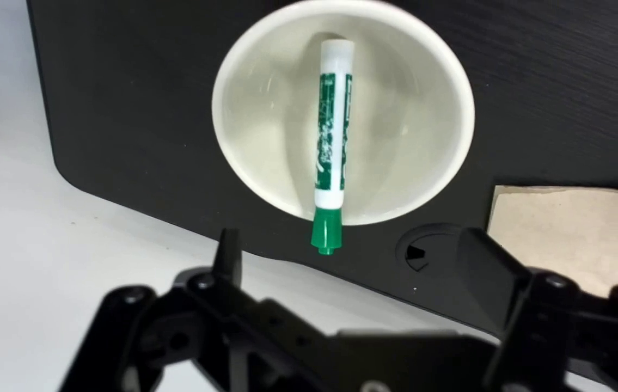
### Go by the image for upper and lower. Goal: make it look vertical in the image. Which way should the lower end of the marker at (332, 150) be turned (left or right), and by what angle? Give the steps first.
Ends: lower (324, 254); upper (341, 39)
Result: Turn it right by 4°

